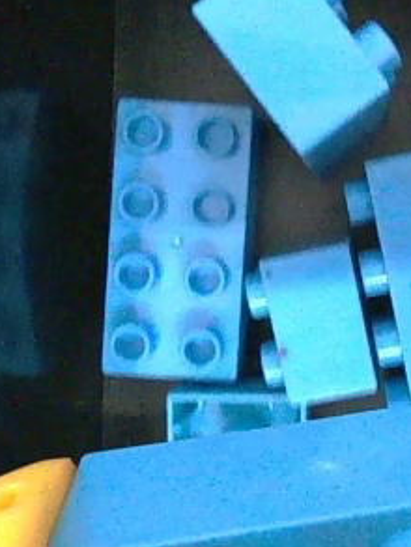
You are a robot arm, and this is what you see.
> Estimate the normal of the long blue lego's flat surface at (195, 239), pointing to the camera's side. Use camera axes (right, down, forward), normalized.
[-0.17, 0.05, -0.98]
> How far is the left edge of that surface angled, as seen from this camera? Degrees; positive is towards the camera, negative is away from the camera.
-11
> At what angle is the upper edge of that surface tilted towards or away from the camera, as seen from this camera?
0°
